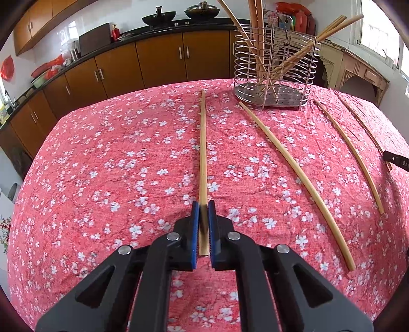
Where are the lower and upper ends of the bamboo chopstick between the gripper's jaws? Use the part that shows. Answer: (203, 255) and (203, 90)
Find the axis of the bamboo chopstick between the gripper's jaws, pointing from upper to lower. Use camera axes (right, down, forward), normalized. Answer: x=0.01, y=0.78, z=-0.63
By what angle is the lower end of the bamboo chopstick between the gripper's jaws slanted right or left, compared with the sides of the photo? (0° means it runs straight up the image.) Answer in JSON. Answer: {"direction": "none", "degrees": 0}
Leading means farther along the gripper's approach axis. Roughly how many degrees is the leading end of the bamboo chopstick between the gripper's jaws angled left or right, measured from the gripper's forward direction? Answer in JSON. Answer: {"direction": "none", "degrees": 0}
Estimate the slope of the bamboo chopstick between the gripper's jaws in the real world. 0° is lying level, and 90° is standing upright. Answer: 0°
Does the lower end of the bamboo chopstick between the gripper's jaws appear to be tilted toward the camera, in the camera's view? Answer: yes
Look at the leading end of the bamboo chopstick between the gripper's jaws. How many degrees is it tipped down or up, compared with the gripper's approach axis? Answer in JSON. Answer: {"direction": "up", "degrees": 36}
